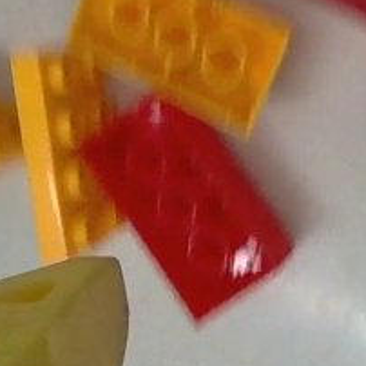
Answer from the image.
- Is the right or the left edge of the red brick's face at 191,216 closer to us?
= The right edge.
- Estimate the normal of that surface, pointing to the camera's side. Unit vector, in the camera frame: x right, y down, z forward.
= [-0.43, 0.24, -0.87]
